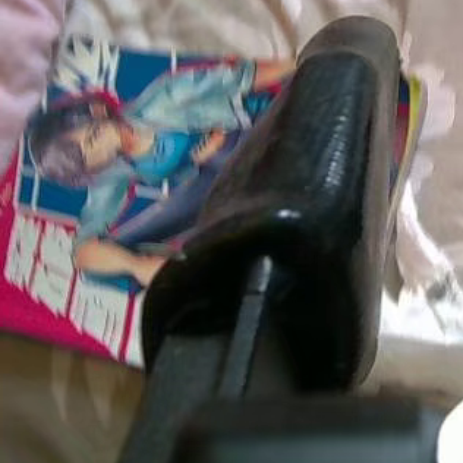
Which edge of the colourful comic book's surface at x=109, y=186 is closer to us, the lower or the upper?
Lower
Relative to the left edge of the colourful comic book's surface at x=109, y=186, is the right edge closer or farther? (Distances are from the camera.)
Closer
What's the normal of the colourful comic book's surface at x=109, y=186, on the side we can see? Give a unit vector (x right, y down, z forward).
x=-0.48, y=-0.29, z=-0.83
